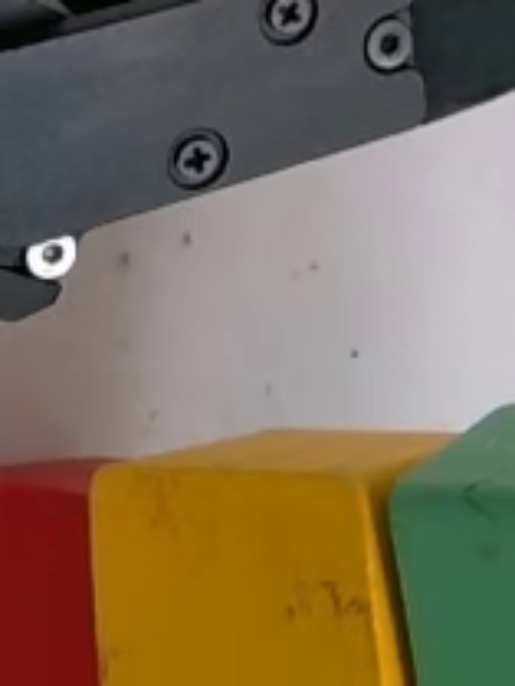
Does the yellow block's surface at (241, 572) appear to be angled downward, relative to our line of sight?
yes

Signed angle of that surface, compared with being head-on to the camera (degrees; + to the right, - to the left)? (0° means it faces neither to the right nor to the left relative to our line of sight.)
-31

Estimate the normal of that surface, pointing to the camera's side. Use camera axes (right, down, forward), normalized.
[-0.47, 0.20, -0.86]

